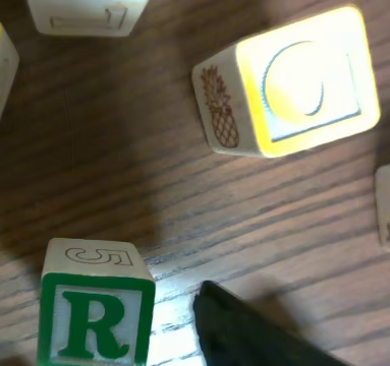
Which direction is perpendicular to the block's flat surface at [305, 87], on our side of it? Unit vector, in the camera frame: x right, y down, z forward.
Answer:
(0.32, 0.14, -0.94)
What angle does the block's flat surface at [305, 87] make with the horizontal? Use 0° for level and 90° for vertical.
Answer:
2°
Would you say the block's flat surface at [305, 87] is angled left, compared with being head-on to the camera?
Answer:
No
